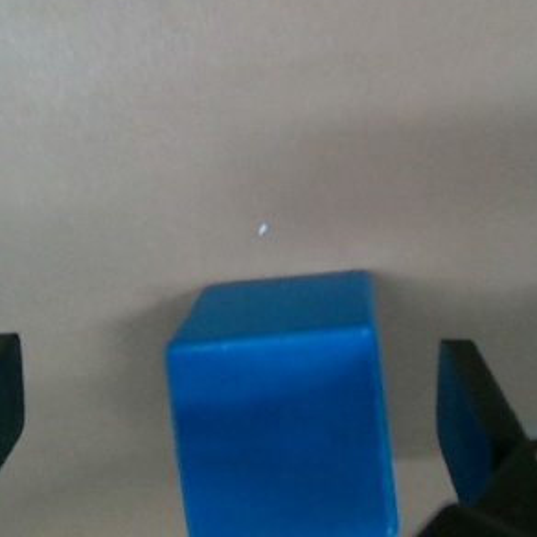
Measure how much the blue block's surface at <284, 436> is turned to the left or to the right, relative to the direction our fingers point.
5° to the left
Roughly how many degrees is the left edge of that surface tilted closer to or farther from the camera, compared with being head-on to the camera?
5° farther from the camera
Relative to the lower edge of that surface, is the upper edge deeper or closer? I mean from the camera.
Closer
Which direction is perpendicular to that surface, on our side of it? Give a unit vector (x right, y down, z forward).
x=-0.09, y=0.26, z=-0.96
